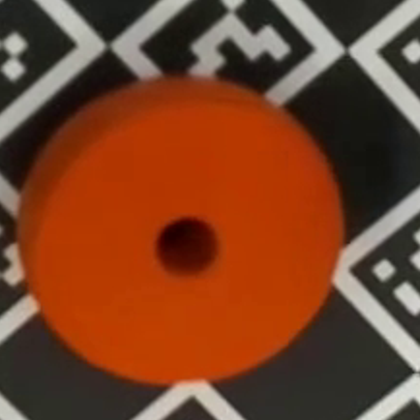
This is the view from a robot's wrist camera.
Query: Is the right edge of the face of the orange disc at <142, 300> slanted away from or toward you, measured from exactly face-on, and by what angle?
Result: 13° away
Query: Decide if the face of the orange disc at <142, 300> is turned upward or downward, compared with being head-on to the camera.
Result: down
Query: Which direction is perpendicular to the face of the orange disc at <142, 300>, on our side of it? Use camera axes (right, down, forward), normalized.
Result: (0.25, 0.38, -0.89)
